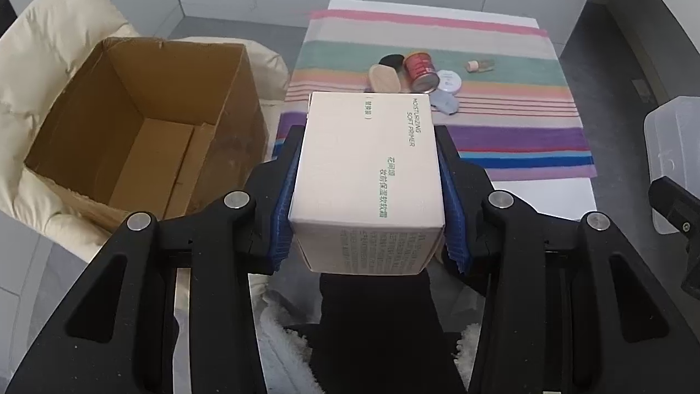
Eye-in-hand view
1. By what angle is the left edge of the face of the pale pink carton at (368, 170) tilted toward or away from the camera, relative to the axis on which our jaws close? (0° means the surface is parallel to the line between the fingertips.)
0 degrees
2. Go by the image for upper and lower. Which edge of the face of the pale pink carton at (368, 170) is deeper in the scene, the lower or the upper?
The upper edge
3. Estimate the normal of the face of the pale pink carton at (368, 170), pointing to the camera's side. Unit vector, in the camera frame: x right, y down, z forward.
[-0.02, -0.45, -0.89]
